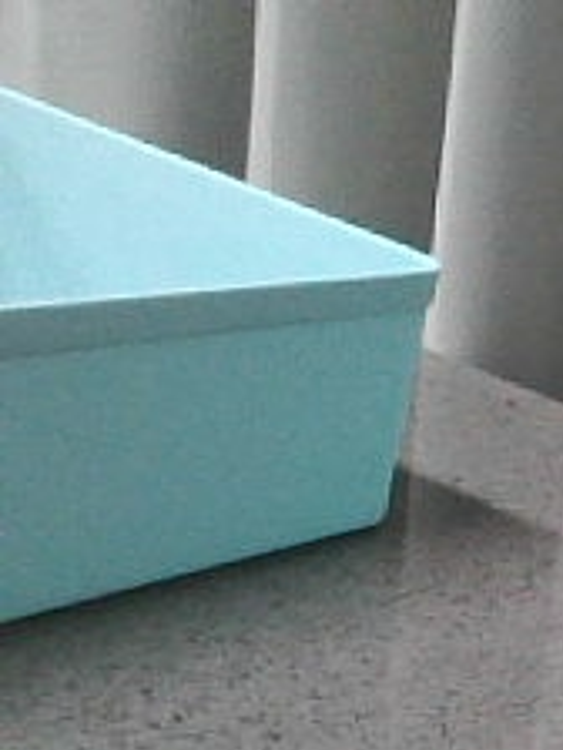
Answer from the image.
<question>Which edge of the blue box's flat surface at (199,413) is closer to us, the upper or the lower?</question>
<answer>the upper edge</answer>
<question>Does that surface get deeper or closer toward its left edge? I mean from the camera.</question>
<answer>closer</answer>
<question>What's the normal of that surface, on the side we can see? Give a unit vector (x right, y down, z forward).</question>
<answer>[0.68, 0.36, -0.64]</answer>
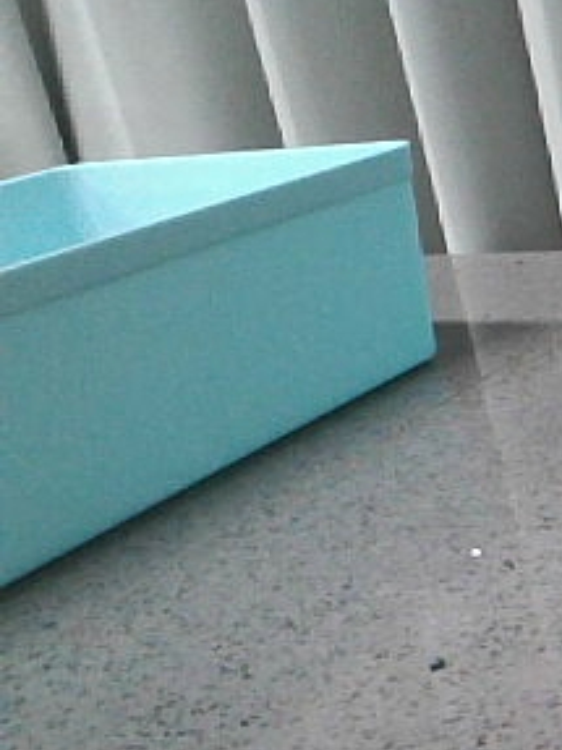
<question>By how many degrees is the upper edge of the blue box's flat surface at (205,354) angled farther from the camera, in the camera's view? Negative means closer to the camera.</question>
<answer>-6</answer>
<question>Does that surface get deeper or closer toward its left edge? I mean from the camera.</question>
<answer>closer</answer>
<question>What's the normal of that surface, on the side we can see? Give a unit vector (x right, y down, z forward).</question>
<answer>[0.68, 0.09, -0.72]</answer>
